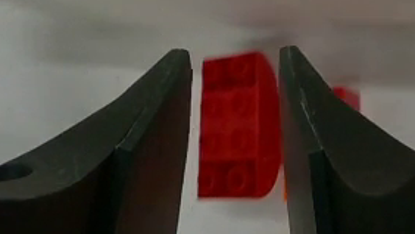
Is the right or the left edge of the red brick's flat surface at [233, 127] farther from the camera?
left
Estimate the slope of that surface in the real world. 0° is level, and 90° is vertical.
2 deg
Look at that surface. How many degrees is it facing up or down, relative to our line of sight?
up by 9 deg
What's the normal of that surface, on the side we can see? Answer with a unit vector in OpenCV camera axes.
(-0.57, -0.15, -0.81)
